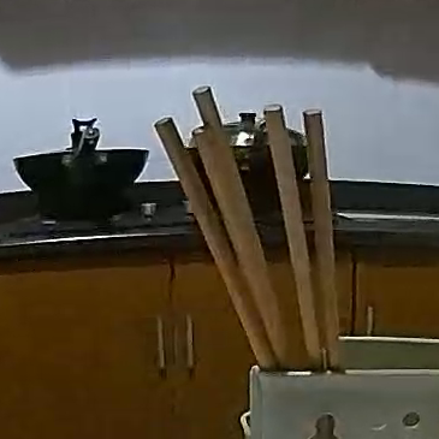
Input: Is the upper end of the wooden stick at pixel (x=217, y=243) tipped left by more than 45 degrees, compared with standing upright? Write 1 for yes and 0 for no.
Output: 0
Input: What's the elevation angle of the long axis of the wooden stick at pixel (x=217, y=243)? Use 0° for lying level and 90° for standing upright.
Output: 62 degrees
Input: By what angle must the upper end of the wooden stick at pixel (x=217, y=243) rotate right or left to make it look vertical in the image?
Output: Turn it right by 22 degrees
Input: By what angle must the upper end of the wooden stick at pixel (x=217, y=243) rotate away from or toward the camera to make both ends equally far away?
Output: Turn it away from the camera by 24 degrees
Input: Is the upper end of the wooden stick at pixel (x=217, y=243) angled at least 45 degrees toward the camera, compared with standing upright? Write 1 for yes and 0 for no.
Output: 0
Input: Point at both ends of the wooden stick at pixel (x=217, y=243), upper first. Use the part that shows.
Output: (x=164, y=118) and (x=268, y=370)
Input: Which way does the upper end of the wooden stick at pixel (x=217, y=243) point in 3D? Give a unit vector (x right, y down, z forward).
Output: x=-0.34, y=-0.87, z=-0.36
